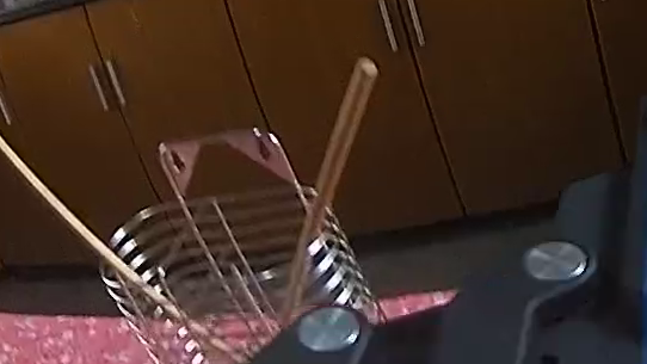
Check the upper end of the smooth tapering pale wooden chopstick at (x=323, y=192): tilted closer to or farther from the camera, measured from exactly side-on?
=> Closer.
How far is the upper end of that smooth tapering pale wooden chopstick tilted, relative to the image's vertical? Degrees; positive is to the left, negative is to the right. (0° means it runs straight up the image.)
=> -19
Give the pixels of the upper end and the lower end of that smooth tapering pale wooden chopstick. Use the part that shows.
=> (x=371, y=60) and (x=283, y=325)
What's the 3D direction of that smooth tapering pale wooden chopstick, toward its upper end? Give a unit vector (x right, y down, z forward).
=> (0.27, -0.71, -0.65)
